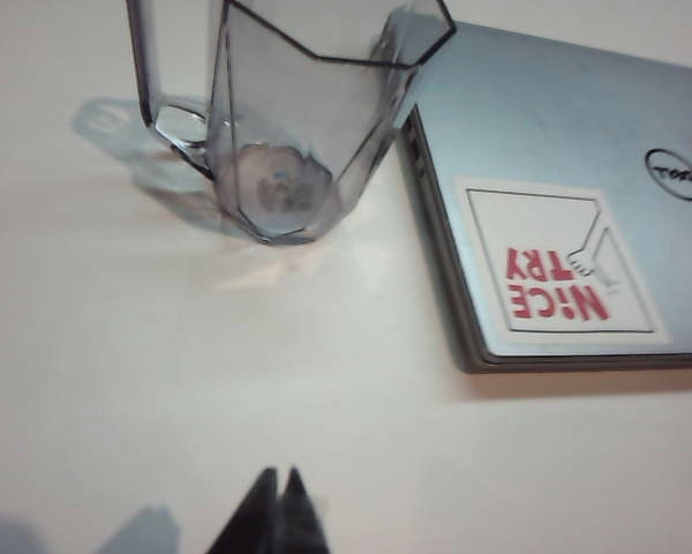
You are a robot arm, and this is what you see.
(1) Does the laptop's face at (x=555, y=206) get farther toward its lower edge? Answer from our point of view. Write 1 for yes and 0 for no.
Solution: 0
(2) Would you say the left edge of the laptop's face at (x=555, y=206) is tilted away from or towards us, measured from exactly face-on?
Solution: Towards us.
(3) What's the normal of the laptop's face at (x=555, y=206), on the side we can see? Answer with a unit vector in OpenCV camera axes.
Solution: [0.28, -0.50, -0.82]
